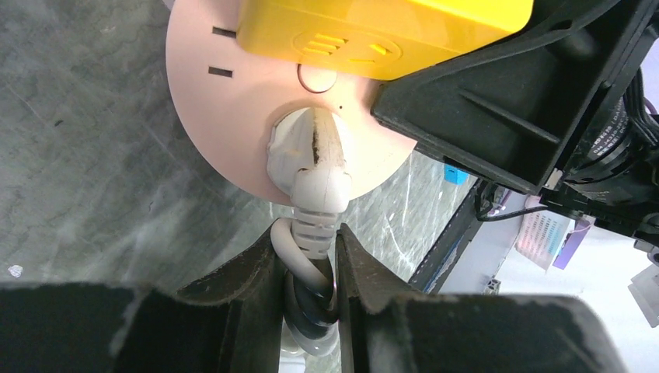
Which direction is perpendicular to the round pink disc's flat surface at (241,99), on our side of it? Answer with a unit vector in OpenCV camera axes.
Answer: [0.23, 0.31, -0.92]
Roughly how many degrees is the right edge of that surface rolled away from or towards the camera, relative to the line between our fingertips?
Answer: away from the camera by 14 deg
